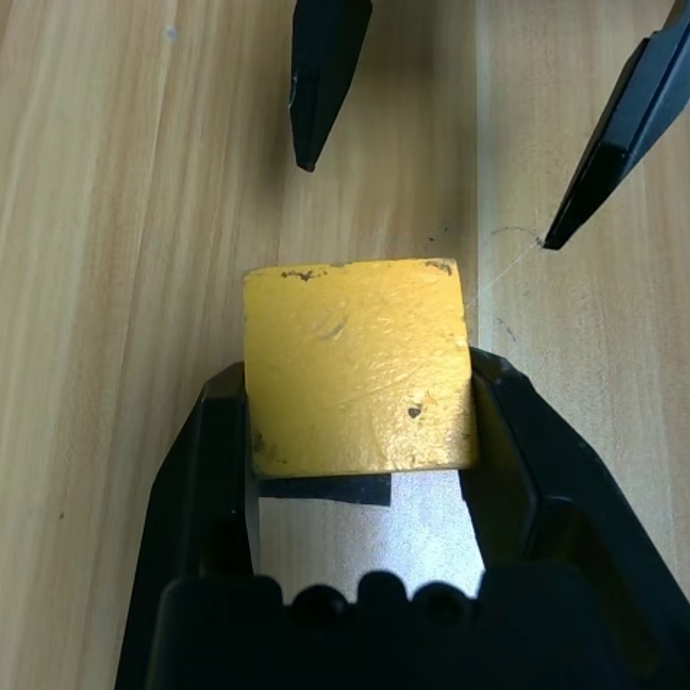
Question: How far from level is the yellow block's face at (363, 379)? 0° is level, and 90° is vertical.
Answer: 3°

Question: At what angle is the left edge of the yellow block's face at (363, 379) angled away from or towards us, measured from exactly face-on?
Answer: 4° towards us

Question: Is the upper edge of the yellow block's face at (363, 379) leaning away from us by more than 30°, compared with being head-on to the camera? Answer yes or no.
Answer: No

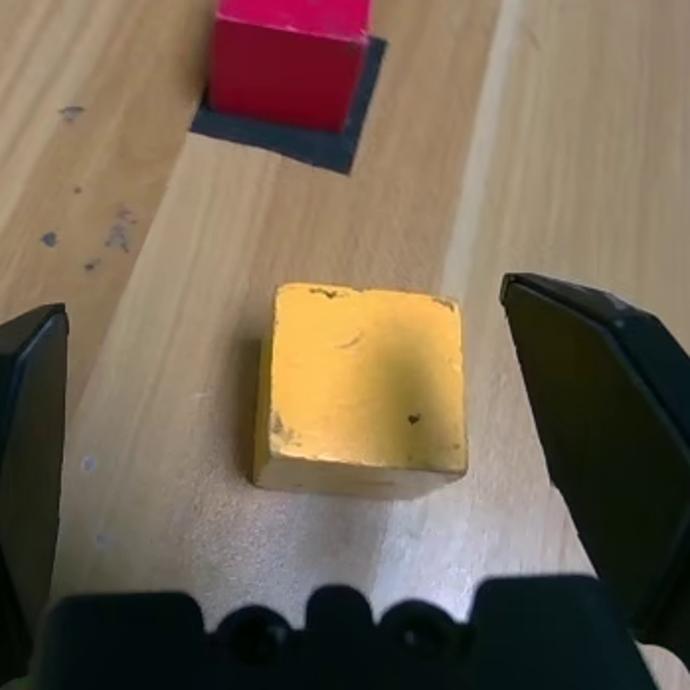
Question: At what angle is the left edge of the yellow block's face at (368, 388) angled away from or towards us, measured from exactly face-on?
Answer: 14° towards us

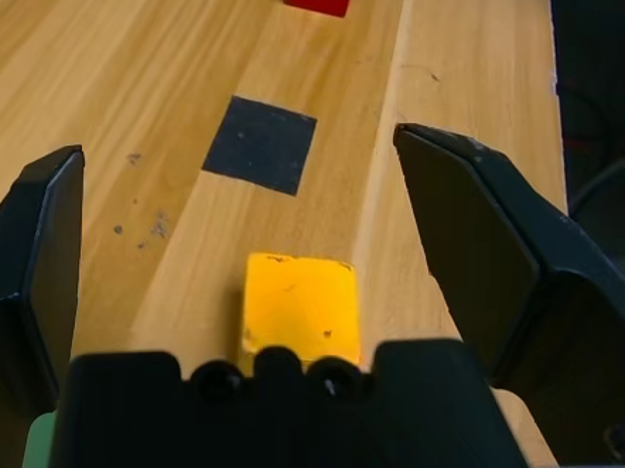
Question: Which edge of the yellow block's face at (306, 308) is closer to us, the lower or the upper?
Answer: The lower edge

